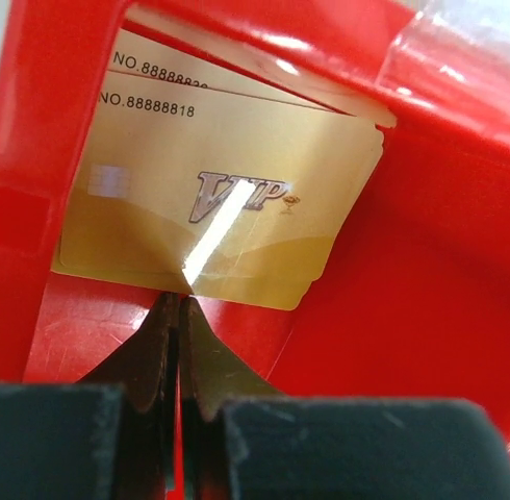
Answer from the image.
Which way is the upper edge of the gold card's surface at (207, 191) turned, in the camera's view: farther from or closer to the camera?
Closer.
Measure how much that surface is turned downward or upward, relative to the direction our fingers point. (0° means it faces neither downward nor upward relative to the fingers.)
20 degrees up.
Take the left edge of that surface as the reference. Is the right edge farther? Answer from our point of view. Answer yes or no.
Yes.
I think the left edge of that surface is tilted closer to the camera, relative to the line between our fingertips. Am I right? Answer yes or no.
Yes.
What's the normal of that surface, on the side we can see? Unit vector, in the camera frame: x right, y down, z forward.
x=0.33, y=0.49, z=-0.81
